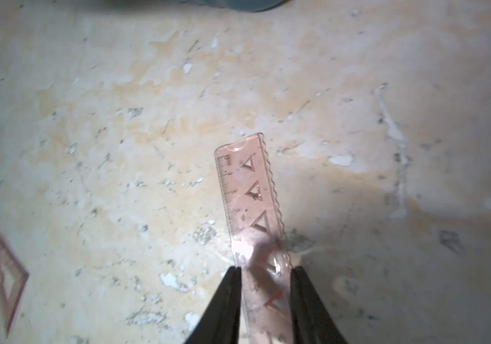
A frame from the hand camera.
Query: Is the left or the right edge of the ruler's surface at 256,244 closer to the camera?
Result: right
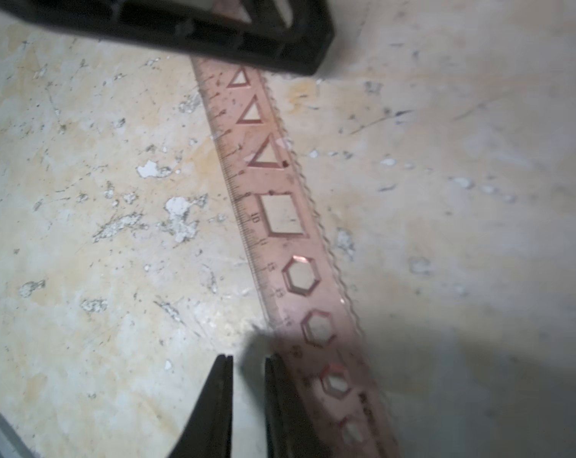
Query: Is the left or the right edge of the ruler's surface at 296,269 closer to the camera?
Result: right
